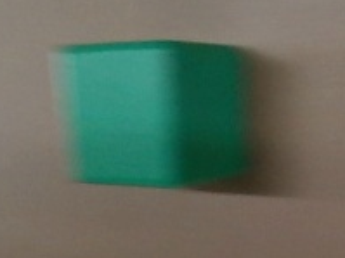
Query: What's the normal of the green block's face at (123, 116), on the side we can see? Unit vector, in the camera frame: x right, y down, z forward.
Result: [-0.53, 0.07, -0.84]
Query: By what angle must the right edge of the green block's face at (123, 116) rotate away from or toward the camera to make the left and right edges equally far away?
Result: Turn it 36 deg away from the camera.
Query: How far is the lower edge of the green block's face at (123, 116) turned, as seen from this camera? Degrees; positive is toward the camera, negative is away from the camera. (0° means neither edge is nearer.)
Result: -4
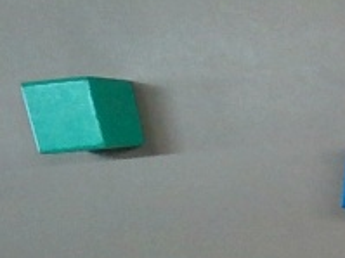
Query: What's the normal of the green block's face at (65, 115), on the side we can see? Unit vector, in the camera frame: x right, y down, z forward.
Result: [-0.42, 0.07, -0.91]
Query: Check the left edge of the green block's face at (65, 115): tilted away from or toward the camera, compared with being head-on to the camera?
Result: Away.
